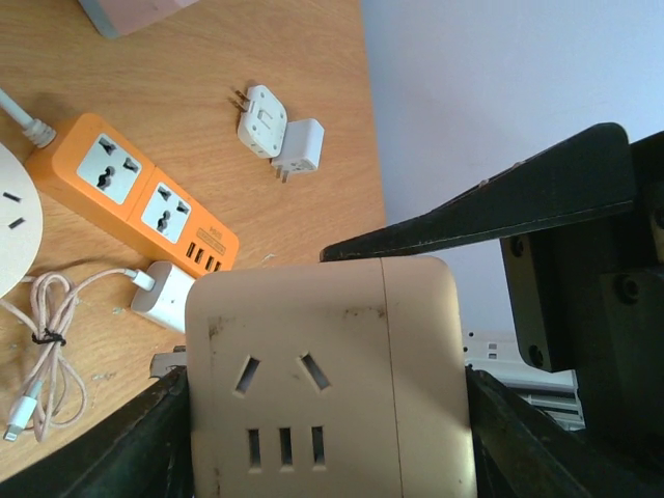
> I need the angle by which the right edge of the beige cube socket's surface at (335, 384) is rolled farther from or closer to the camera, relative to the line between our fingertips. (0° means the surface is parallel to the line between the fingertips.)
closer to the camera by 2 degrees
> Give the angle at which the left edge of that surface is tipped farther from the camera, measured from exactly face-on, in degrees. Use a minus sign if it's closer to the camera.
2
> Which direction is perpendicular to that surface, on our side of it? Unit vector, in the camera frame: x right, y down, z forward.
(-0.04, -0.10, -0.99)
